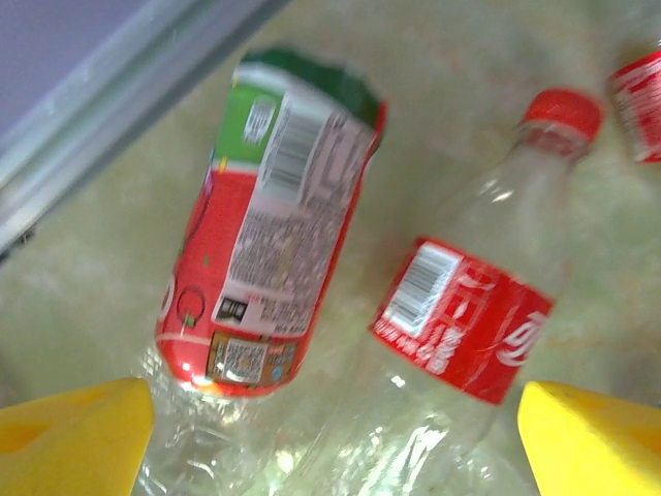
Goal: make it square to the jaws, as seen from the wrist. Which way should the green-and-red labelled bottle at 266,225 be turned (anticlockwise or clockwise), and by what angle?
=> Turn it anticlockwise by 20 deg.
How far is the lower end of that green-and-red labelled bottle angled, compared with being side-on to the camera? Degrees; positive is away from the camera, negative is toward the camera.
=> 4
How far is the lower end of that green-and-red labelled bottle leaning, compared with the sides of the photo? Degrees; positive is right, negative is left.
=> -18
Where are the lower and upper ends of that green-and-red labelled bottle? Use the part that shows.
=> 213,391 and 320,58
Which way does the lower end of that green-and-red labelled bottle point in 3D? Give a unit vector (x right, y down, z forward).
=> (-0.32, 0.95, 0.07)
